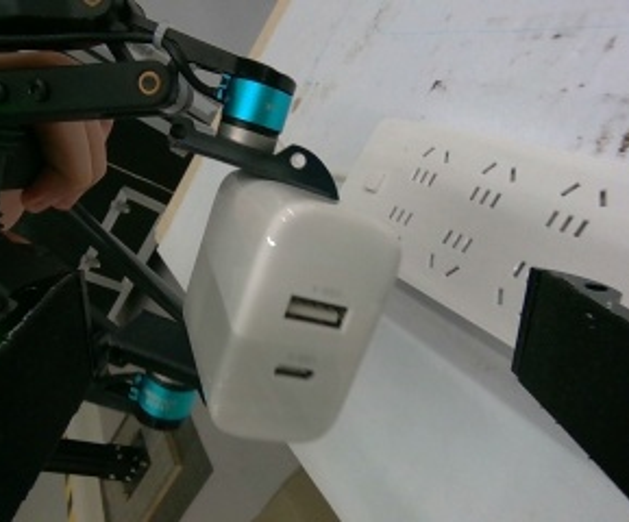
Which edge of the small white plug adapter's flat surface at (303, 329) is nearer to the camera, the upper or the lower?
Upper.
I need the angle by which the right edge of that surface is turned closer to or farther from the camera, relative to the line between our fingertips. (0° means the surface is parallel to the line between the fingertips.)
Farther by 8 degrees.
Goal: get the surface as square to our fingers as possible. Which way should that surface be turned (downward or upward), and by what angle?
Turn it down by 1 degree.
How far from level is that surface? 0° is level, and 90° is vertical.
73 degrees.
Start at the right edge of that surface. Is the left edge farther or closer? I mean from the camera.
Closer.
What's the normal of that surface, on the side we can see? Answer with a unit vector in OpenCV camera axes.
[0.27, 0.30, -0.92]
